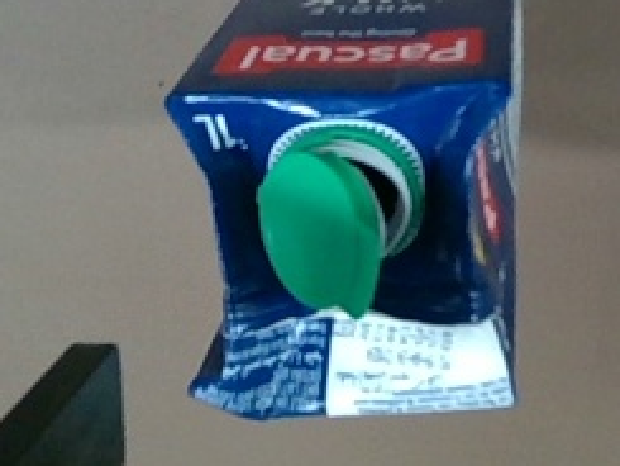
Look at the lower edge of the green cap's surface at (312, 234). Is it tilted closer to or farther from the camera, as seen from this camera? Farther.
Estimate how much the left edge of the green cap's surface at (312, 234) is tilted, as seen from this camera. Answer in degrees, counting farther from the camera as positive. 26
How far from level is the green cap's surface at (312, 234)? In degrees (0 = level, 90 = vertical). 20°.
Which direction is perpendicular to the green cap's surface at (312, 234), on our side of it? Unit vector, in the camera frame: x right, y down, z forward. (-0.42, 0.26, -0.87)
